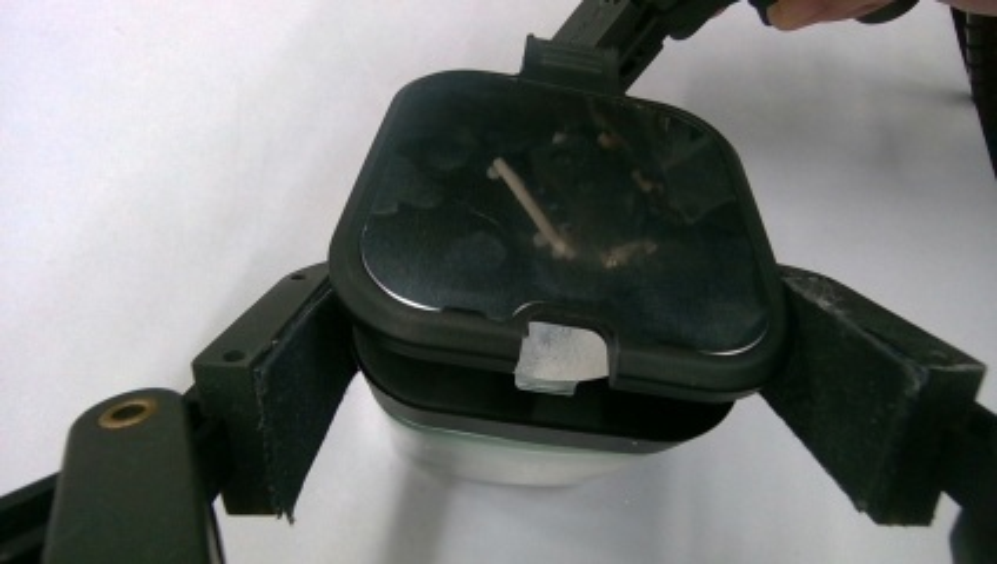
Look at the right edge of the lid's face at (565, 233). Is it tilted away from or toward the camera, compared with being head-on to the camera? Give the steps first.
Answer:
Normal (right, down, forward): (0.10, -0.50, -0.86)
Result: away
